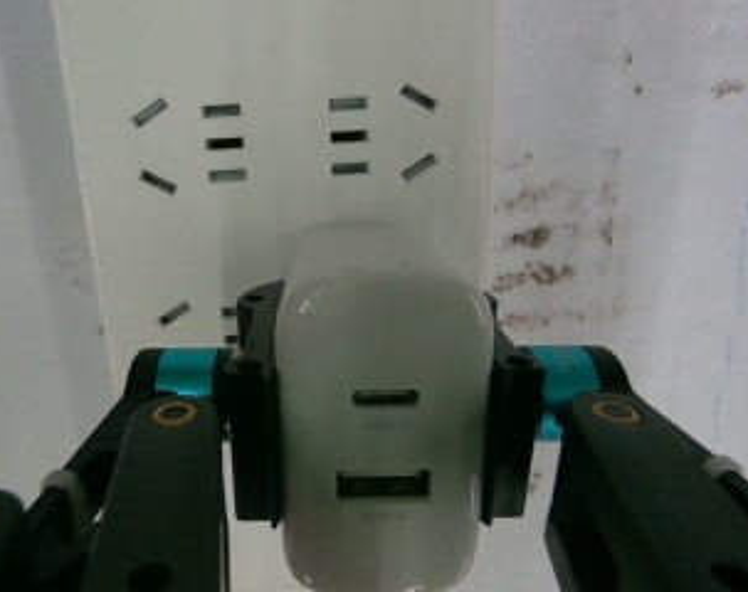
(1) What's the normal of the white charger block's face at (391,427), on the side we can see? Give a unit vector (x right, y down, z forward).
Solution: [0.13, 0.24, -0.96]
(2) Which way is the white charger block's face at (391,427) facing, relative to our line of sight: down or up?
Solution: down
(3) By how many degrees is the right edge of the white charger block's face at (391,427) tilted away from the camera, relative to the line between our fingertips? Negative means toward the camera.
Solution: 0
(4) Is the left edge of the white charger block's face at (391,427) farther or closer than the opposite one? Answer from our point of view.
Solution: closer
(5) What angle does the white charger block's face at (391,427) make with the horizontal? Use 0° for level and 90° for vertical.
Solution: 2 degrees
